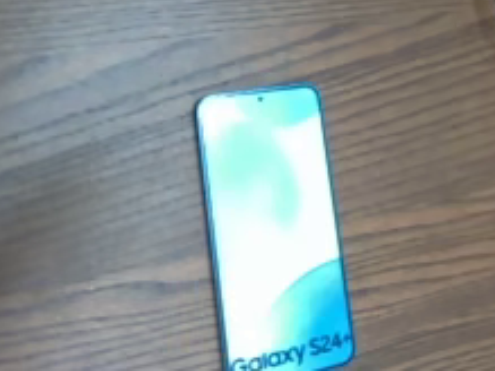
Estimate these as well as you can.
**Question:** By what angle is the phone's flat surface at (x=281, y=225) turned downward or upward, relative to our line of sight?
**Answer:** 6 deg downward

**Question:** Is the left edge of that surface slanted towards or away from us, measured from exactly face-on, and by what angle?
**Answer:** 18 deg towards us

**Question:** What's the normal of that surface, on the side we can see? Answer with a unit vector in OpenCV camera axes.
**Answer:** (0.27, 0.05, -0.96)

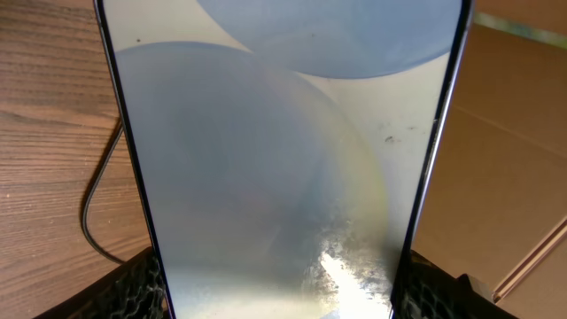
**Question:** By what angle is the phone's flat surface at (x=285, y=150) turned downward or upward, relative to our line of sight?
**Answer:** 22 deg downward

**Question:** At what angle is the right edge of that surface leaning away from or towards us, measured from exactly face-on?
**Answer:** 3 deg towards us

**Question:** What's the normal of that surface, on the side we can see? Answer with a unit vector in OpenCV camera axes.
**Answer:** (-0.05, 0.41, -0.91)

